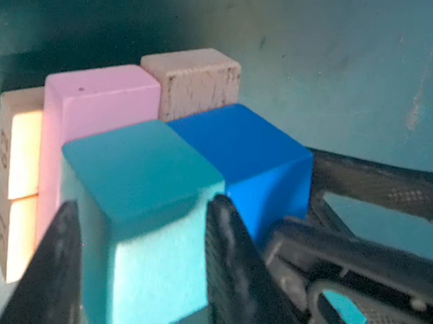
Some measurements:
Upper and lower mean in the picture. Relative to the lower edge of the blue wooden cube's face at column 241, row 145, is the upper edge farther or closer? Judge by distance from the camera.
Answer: Farther
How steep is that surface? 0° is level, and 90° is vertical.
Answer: 81 deg
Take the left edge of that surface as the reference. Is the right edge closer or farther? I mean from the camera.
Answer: Farther
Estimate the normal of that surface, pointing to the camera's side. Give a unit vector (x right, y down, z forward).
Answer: [0.23, -0.76, -0.61]
